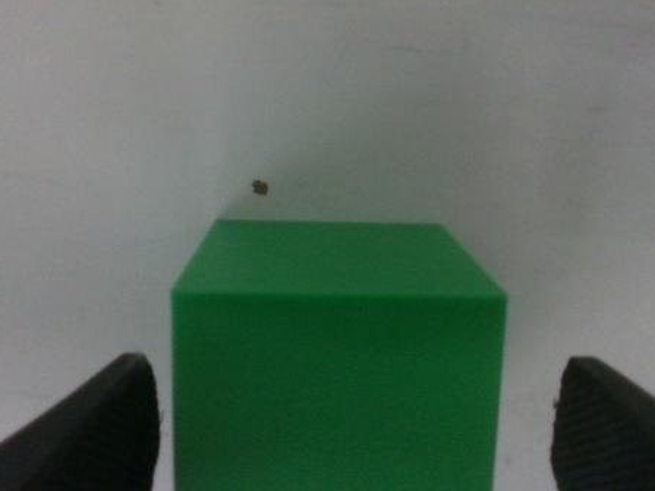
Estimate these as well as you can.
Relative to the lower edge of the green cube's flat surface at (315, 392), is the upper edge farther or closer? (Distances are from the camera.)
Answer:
closer
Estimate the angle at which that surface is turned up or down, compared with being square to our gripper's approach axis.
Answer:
13° up
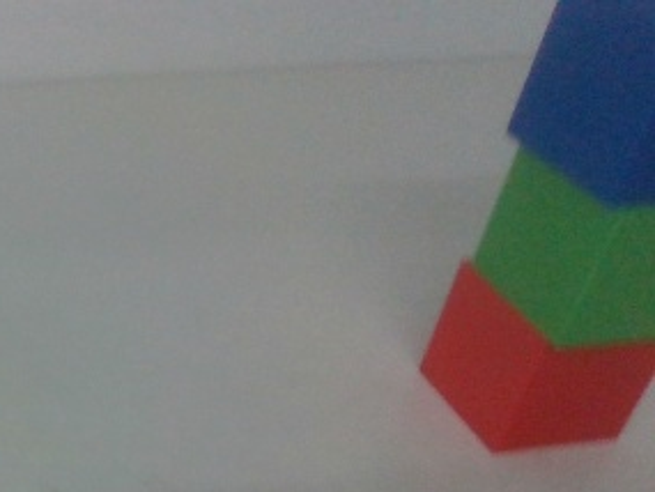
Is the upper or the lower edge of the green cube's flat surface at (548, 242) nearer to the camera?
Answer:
upper
